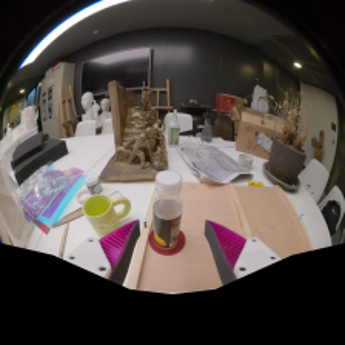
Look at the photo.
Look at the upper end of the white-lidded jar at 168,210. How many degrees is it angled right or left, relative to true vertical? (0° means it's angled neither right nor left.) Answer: Right by 2 degrees
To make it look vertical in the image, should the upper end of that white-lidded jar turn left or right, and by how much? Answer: Turn it left by 4 degrees
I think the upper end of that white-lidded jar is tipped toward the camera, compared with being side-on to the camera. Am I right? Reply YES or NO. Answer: YES
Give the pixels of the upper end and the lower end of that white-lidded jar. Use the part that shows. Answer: 170,171 and 165,248
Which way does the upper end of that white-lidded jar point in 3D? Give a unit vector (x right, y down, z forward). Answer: x=0.07, y=-0.90, z=-0.44
